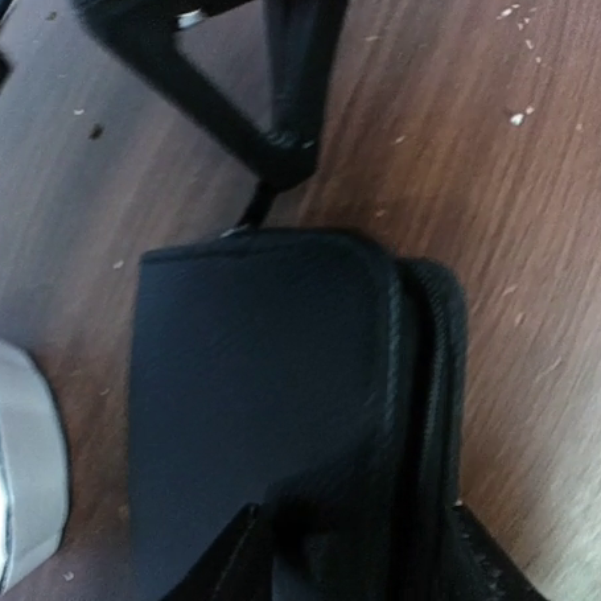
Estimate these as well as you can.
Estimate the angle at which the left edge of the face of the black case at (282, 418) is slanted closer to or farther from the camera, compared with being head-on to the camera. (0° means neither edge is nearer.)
farther by 41 deg
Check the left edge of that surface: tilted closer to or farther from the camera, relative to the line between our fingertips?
farther
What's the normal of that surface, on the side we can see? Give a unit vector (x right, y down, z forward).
x=-0.62, y=-0.12, z=-0.78
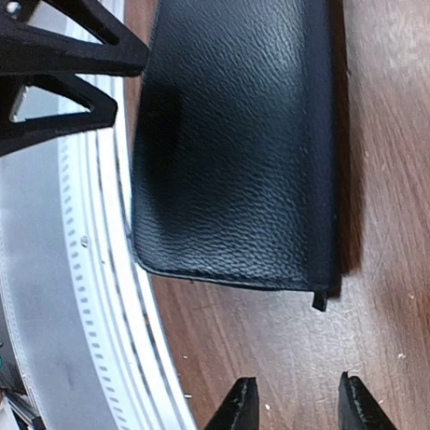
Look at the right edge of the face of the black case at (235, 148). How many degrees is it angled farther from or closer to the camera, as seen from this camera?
closer by 26 deg
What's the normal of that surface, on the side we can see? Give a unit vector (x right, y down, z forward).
x=-0.48, y=-0.02, z=-0.88
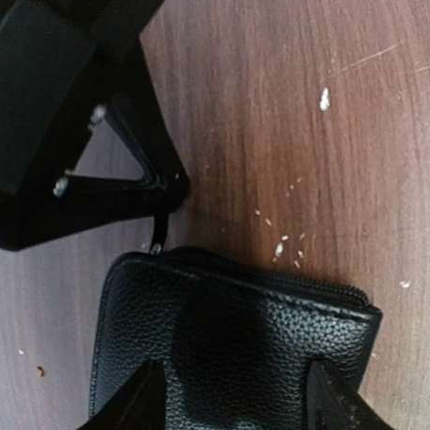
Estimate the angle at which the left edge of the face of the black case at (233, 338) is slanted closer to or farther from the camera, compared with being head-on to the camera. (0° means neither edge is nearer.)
farther by 17 deg
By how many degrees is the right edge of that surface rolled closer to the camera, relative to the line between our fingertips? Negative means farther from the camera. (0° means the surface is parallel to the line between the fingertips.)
15
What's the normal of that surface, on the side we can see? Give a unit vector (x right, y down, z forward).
x=-0.33, y=-0.11, z=-0.94
